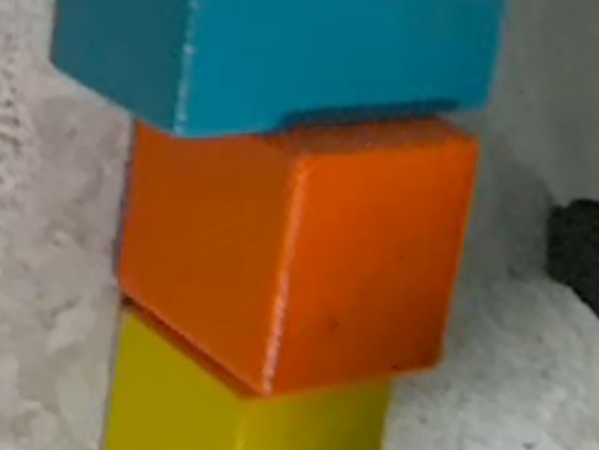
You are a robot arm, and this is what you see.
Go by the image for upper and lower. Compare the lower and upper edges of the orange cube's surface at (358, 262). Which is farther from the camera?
lower

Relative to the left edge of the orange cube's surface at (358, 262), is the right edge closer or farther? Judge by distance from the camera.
farther

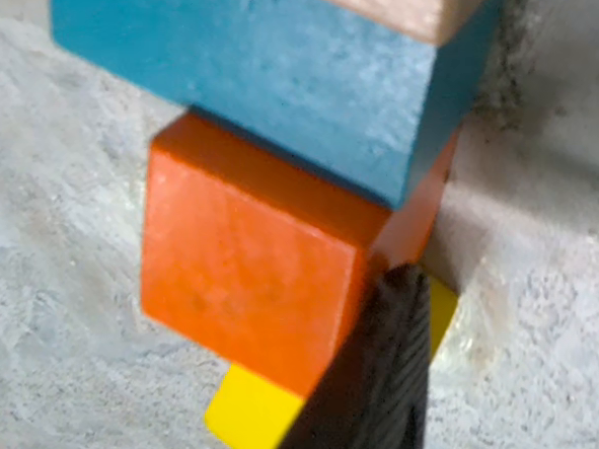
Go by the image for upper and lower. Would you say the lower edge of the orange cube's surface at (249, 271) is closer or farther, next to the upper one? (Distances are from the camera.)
farther

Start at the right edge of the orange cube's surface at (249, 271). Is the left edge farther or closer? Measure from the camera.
farther

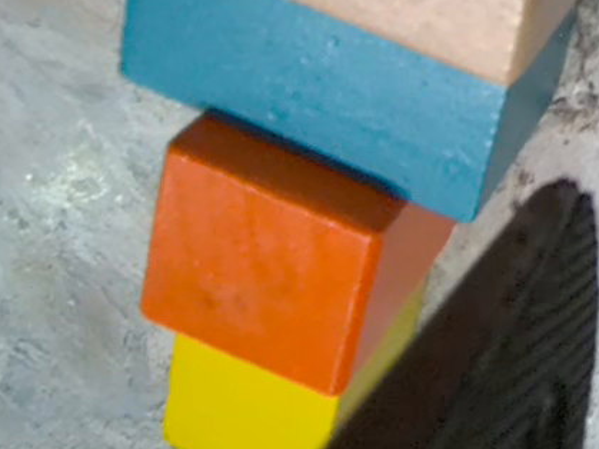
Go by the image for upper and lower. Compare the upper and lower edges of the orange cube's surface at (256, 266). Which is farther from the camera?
lower

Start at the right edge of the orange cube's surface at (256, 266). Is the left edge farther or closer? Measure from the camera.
farther

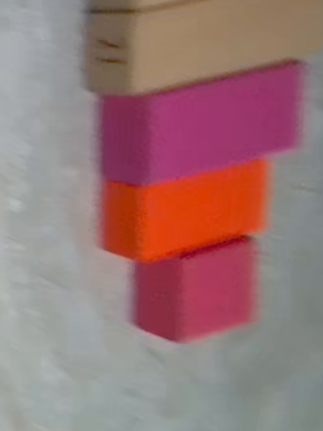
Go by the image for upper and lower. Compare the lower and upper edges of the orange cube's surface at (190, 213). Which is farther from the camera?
lower

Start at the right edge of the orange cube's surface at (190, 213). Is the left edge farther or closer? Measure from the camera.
closer

